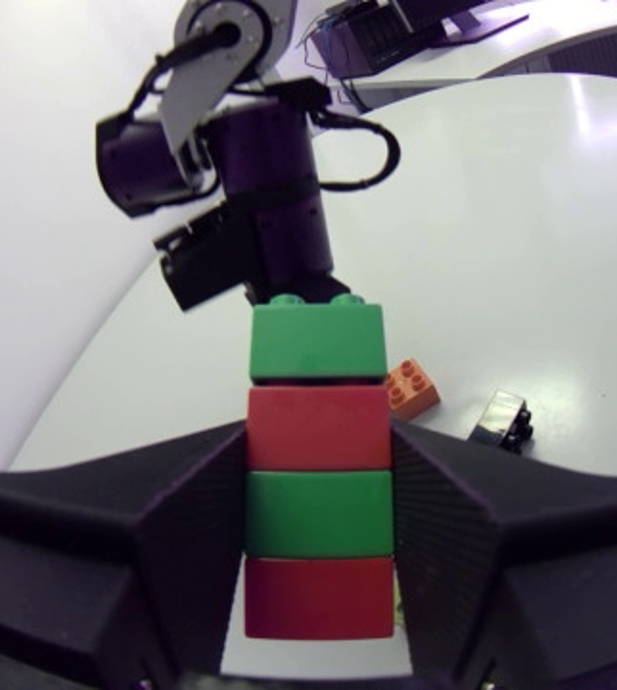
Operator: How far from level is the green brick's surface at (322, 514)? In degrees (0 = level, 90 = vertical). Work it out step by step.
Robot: Normal (right, down, forward): (-0.03, -0.32, -0.95)
Up: (-0.46, -0.66, -0.60)
Result: 38°
